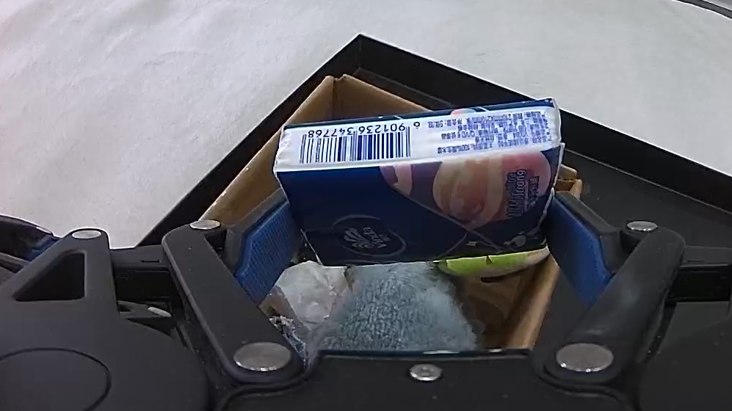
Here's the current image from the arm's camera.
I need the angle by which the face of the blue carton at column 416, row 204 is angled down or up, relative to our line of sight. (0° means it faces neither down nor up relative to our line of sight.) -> 50° down
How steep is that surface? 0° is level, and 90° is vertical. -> 87°
